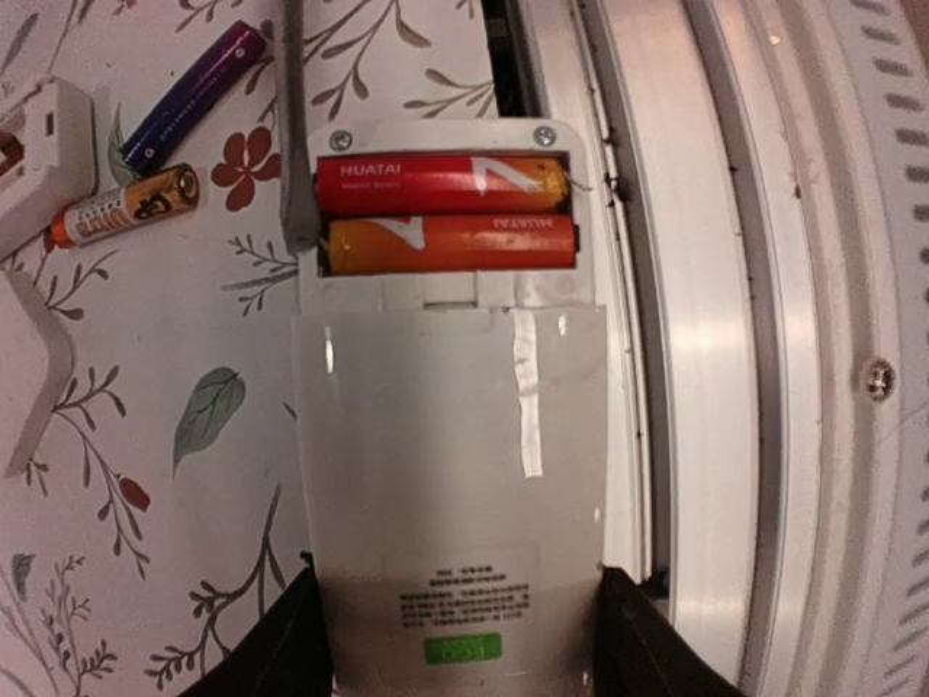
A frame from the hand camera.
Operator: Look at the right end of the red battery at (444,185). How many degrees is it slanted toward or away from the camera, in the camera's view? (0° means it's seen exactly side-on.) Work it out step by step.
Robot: Ends: right (569,190); left (318,187)
Axis, left to right (right, down, forward): (1.00, -0.01, 0.08)
Result: 3° away from the camera.
